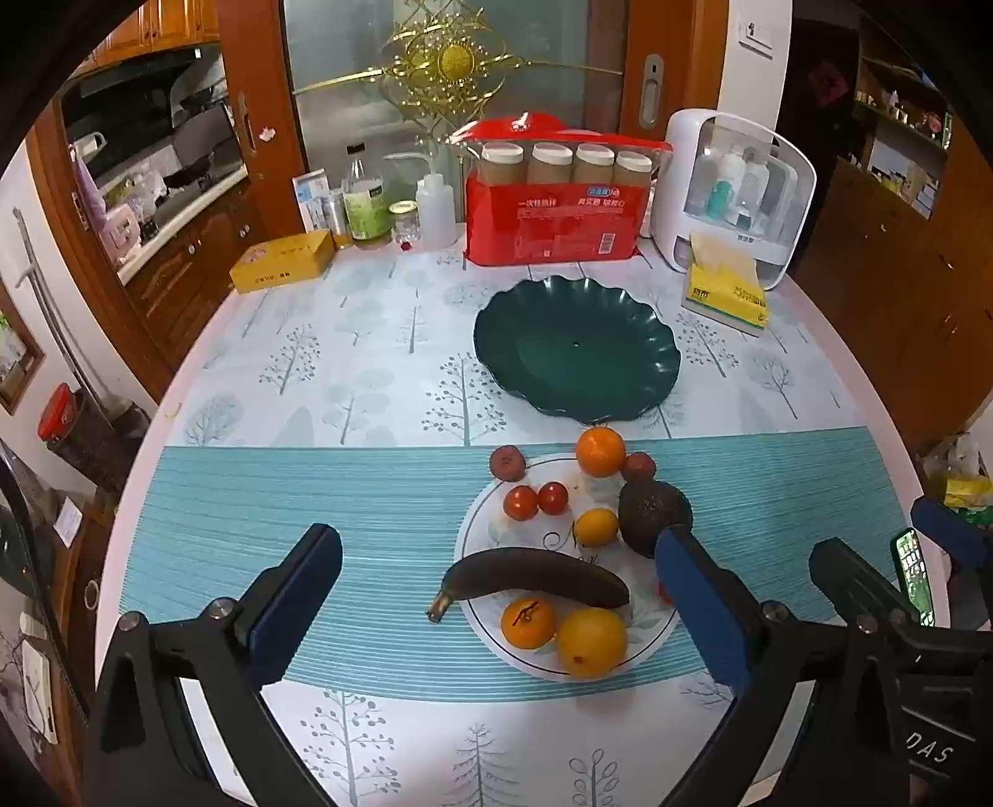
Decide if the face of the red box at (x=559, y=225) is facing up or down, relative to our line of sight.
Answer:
down
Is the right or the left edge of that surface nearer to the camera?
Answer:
left
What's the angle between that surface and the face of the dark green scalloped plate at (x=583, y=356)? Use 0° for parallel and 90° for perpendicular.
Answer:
83 degrees
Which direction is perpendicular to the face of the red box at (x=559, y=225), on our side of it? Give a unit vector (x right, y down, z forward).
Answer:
x=0.21, y=0.84, z=-0.51
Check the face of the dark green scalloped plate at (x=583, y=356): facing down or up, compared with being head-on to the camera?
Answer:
up
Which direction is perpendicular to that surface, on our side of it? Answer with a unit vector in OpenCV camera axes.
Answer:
x=-0.01, y=-0.62, z=-0.78
